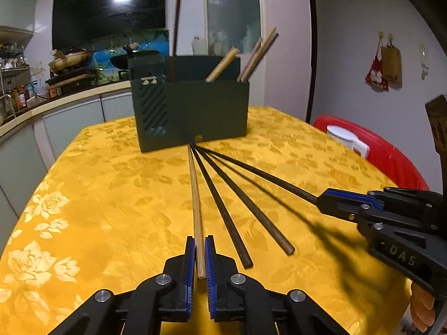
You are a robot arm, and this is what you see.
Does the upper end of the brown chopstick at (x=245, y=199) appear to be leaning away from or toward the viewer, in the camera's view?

Away

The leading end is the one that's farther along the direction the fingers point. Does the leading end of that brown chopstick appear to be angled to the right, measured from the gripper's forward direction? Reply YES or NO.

NO

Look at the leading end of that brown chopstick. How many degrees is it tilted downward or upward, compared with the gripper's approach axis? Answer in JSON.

{"direction": "up", "degrees": 21}

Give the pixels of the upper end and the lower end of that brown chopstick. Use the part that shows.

(x=196, y=147) and (x=292, y=253)

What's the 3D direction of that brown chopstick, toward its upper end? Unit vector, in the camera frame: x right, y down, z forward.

x=-0.45, y=-0.44, z=0.78

